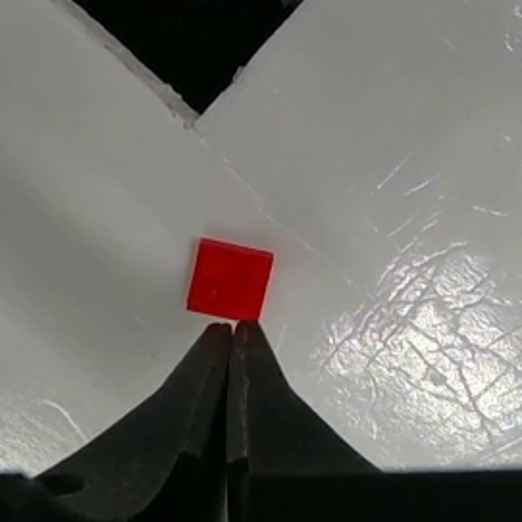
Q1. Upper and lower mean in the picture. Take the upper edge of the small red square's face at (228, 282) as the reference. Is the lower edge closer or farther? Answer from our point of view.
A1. farther

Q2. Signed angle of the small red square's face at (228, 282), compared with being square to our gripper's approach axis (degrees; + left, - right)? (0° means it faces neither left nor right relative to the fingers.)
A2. 3

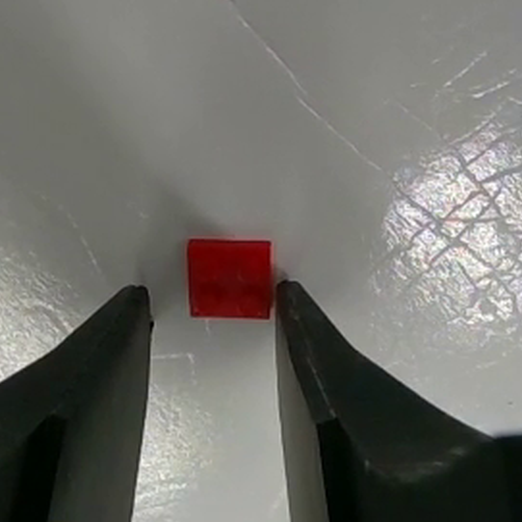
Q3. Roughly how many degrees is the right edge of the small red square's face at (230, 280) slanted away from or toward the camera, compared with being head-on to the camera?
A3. toward by 5 degrees

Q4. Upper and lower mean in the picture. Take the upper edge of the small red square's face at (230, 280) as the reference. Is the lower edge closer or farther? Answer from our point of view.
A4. farther

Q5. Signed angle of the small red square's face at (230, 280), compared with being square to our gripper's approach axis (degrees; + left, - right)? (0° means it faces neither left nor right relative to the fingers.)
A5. 4

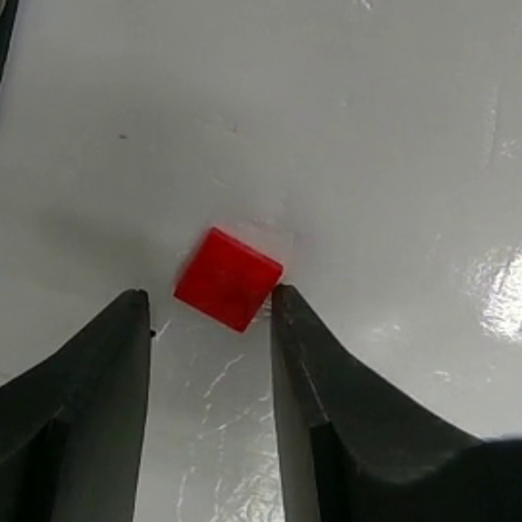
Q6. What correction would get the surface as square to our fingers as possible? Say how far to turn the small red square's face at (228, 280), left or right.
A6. turn it right by 10 degrees

